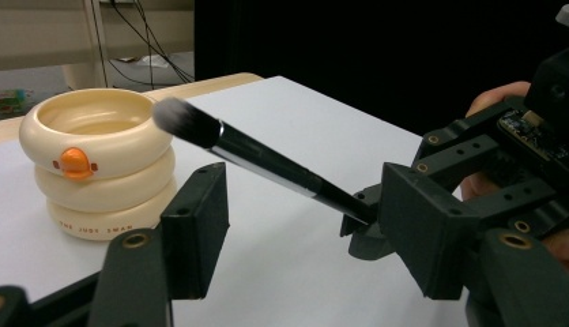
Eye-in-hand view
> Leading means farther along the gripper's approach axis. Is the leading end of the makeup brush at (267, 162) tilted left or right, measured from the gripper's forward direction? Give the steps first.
Ends: right (375, 218); left (155, 104)
Axis, left to right (right, down, forward): [0.66, 0.36, 0.66]
Fingers: [-0.01, -0.30, 0.95]
Result: Right
